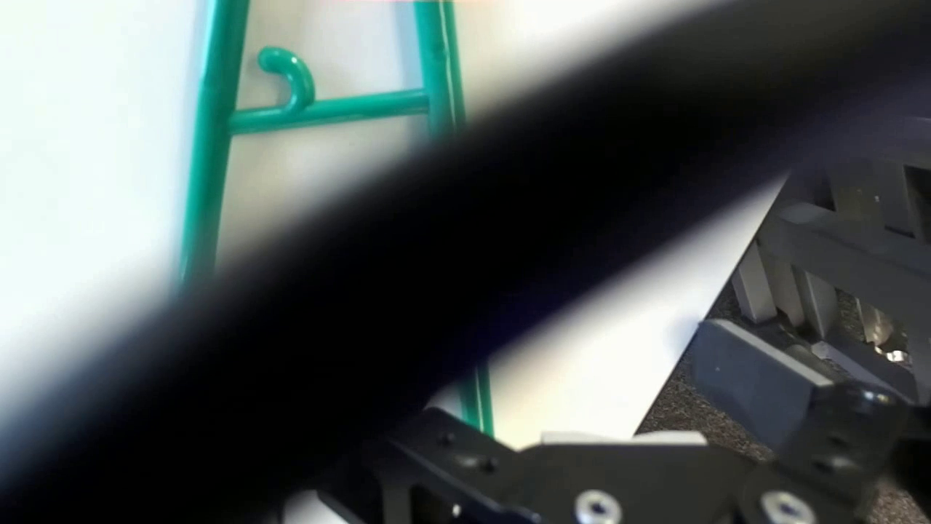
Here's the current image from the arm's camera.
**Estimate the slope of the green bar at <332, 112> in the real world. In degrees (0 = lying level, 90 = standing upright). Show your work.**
Ends: right <427, 99>; left <229, 126>
Axis, left to right (right, down, forward): (0.99, -0.13, 0.01)
Up: (0.02, 0.33, -0.94)
Result: 2 degrees

